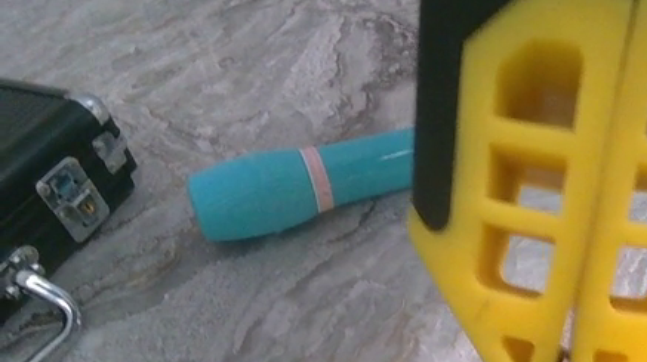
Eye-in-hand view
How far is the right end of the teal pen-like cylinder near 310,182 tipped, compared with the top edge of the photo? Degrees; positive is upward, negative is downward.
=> 15
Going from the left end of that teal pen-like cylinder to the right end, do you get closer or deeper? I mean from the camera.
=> Deeper.
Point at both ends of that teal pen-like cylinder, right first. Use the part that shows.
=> 418,154 and 194,213
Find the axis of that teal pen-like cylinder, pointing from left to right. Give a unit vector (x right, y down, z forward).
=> [0.94, -0.27, 0.20]
